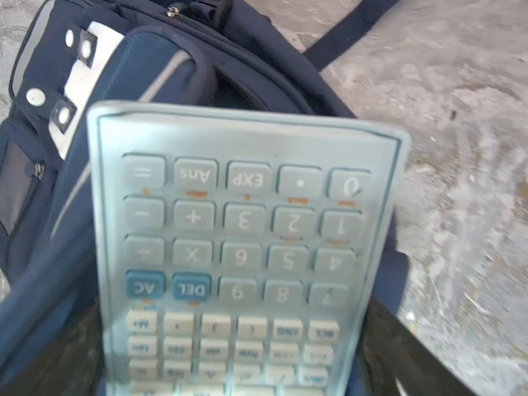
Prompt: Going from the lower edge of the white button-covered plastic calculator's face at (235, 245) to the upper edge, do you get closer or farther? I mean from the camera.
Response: closer

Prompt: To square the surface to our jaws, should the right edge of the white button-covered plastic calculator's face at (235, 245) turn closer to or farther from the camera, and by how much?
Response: 0°

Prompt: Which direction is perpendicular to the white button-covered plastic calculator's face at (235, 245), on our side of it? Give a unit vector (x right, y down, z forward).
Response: (0.14, 0.38, -0.92)

